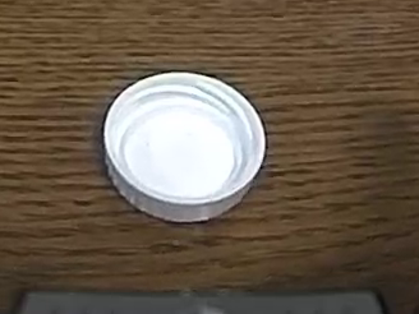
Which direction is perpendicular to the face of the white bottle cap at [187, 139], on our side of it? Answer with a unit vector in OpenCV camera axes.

(0.12, -0.42, -0.90)

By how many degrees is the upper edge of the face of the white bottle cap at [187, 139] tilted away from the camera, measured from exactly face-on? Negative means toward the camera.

26

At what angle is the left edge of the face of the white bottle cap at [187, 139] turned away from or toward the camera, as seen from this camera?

6° toward

